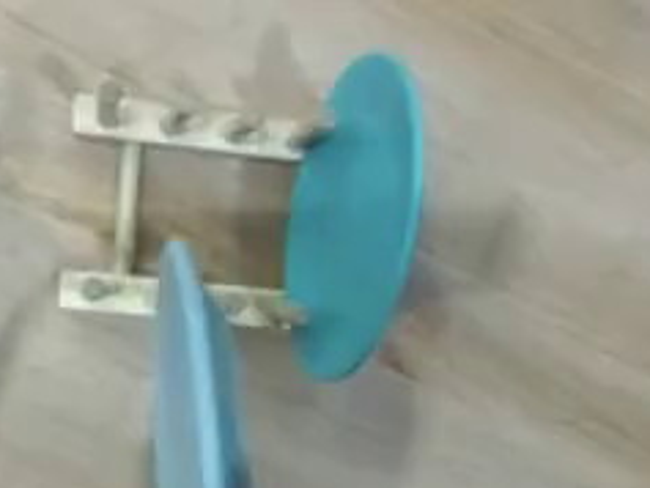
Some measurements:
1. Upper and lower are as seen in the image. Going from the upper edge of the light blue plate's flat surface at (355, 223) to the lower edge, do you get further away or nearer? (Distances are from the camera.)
nearer
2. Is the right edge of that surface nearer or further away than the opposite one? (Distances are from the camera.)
nearer
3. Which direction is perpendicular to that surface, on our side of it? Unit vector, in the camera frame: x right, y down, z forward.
[-0.92, -0.13, -0.36]
